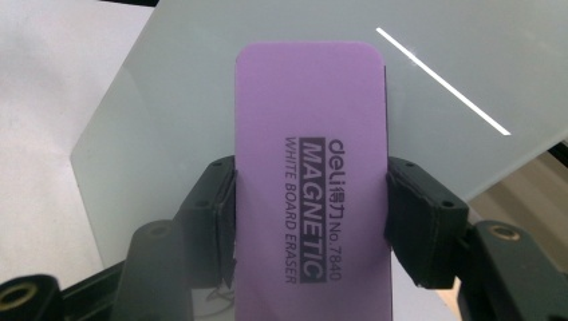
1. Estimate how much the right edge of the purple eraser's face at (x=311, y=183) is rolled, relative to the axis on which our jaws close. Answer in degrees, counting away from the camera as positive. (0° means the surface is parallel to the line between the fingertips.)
-2
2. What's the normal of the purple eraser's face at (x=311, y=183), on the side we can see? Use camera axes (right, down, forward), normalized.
(-0.02, -0.07, -1.00)
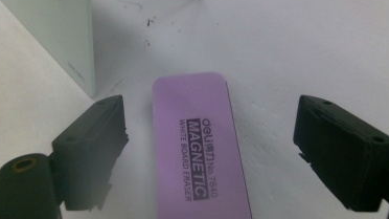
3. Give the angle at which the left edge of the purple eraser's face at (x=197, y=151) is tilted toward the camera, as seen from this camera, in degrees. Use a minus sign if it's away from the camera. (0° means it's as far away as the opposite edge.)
1
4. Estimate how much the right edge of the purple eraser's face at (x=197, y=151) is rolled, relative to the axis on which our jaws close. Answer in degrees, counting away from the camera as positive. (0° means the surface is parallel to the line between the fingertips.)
-2
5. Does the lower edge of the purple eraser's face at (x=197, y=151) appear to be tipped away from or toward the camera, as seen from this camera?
Toward
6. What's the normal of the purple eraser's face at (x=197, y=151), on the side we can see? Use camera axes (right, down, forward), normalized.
(0.00, -0.35, -0.94)
